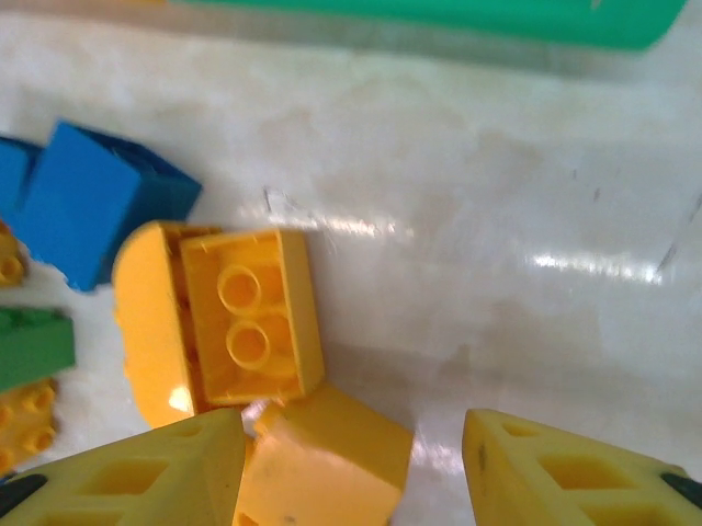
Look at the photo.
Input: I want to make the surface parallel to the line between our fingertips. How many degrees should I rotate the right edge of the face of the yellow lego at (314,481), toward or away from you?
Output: Turn it away from me by 11 degrees
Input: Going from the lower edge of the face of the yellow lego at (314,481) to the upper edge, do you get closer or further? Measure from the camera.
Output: Closer
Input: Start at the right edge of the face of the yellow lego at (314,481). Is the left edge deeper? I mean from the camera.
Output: Yes
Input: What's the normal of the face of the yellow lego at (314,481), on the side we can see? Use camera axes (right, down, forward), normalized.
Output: [-0.19, 0.09, -0.98]
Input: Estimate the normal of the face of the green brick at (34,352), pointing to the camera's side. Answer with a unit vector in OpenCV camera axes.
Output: [0.97, -0.02, -0.24]
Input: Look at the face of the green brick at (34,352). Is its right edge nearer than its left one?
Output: No
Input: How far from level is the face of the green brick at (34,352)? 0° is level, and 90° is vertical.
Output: 89 degrees
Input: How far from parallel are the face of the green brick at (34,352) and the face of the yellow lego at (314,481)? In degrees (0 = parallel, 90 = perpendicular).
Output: 87 degrees
